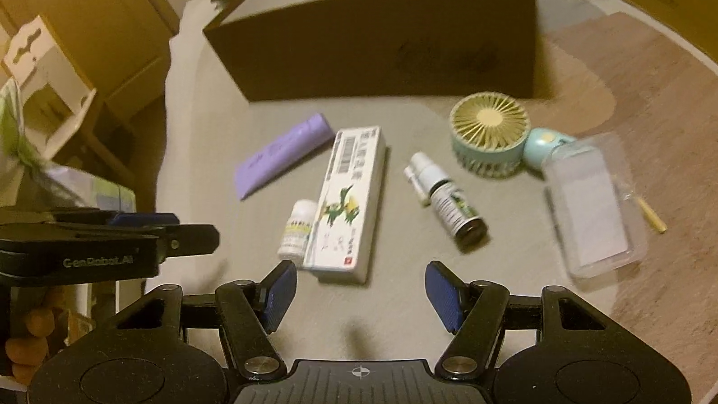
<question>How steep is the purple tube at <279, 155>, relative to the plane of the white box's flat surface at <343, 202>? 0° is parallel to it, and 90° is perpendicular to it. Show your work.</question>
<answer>Ends: left <232, 189>; right <327, 122>
Axis, right to left (right, down, forward): x=-0.84, y=0.52, z=0.16
Other normal: x=-0.29, y=-0.52, z=-0.81
Result: 9 degrees</answer>
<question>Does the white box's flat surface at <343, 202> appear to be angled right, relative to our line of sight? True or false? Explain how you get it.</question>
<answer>Normal (right, down, forward): x=-0.29, y=-0.52, z=-0.81
Result: false</answer>
